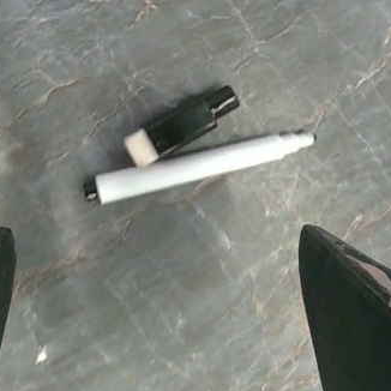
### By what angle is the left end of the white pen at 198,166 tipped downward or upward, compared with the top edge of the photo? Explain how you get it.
Ends: left 85,195; right 314,136
Result: down by 14 degrees

